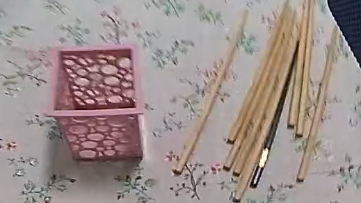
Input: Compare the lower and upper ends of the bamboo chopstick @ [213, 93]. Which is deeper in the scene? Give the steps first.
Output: Ends: upper [246, 9]; lower [176, 174]
Axis, lower to upper (right, down, forward): (0.36, -0.80, 0.48)
Result: The upper end
